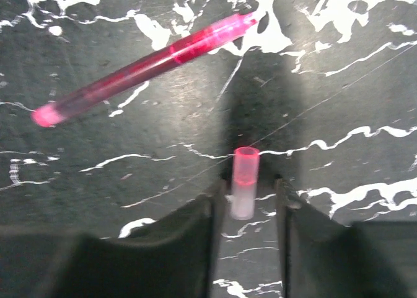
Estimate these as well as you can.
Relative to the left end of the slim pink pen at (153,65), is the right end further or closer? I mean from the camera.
closer

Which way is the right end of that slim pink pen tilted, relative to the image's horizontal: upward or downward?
upward

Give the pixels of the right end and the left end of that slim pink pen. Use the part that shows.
(255,17) and (34,122)

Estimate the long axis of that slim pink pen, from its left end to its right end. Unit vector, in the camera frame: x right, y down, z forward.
(0.87, -0.36, -0.32)

